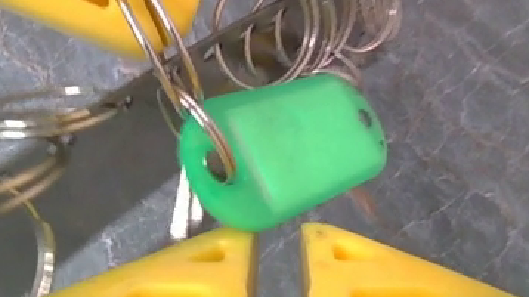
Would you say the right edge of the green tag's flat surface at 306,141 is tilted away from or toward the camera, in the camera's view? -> Away
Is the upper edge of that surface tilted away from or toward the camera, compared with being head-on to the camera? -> Away
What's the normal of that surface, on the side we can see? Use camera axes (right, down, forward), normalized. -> (0.57, -0.43, -0.70)
